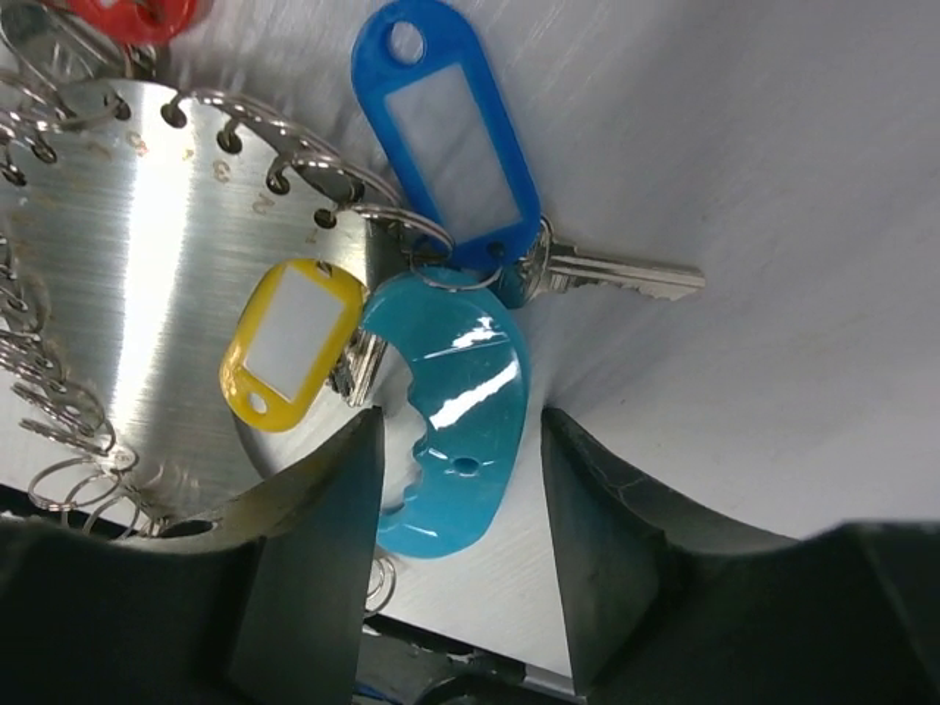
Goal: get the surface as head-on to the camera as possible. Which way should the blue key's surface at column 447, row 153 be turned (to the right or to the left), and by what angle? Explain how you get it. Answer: Normal (right, down, forward): (-0.07, 0.67, -0.74)
Result: Turn it right by 6 deg
